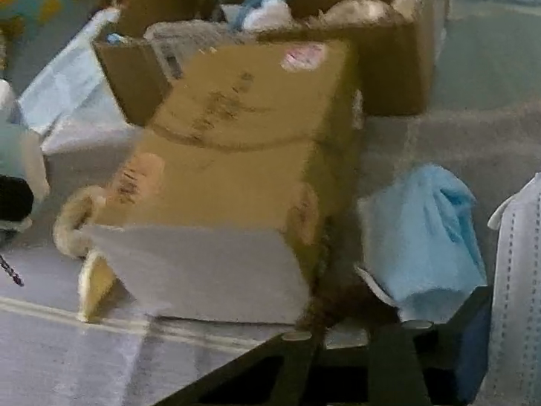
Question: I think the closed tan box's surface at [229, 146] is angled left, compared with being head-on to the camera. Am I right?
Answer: yes

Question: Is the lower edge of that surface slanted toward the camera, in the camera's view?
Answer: yes

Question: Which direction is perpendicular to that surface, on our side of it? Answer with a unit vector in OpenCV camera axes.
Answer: [-0.28, -0.69, -0.67]

